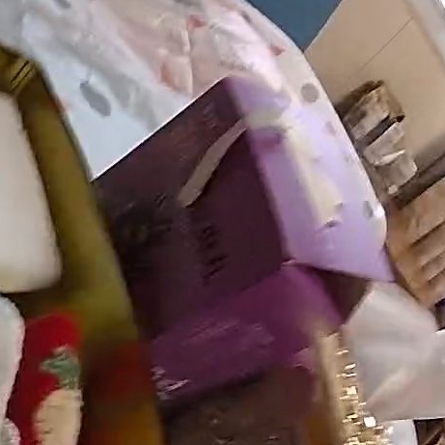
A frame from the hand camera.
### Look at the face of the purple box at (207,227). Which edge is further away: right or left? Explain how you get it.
Normal (right, down, forward): [-0.54, -0.46, -0.71]
Result: the left edge

